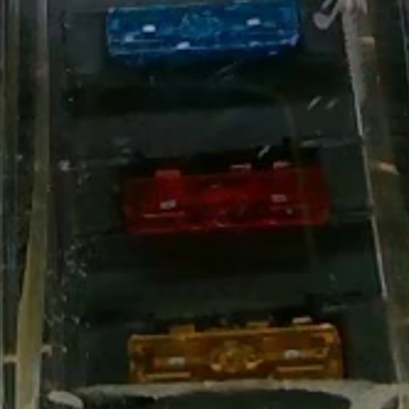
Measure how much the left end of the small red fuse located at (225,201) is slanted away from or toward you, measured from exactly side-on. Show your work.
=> Ends: left (125,209); right (326,193)
Axis, right to left (right, down, forward): [-1.00, 0.09, -0.04]
Result: toward by 4 deg
